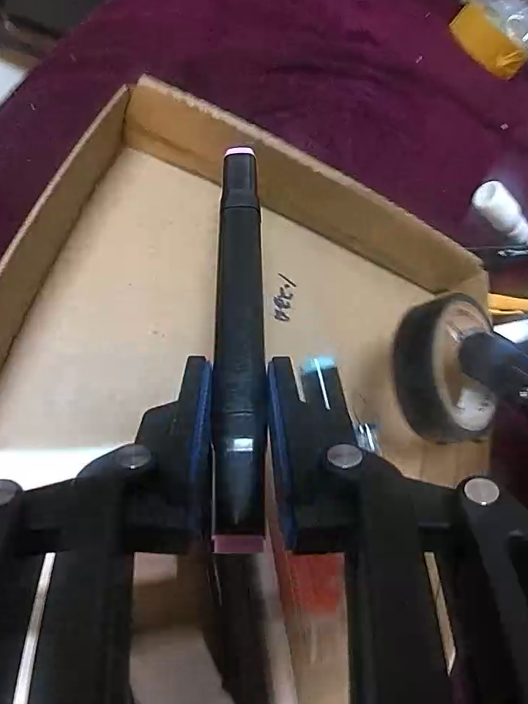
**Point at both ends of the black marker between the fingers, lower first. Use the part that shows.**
<238, 552> and <239, 148>

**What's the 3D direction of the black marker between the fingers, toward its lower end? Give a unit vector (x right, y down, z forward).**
(0.02, 0.93, -0.37)

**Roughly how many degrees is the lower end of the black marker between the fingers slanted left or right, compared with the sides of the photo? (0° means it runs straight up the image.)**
0°.

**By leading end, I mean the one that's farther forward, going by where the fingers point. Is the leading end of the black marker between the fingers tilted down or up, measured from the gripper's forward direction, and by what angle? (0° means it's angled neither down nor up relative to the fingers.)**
Up by 40°.

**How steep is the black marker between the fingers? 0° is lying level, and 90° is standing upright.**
6°.

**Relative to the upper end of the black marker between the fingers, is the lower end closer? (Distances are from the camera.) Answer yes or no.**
Yes.

